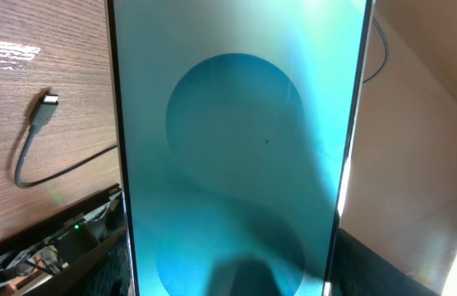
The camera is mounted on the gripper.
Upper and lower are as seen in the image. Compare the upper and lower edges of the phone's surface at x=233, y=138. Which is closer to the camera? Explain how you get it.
Normal (right, down, forward): [-0.01, 0.28, -0.96]
Result: Upper
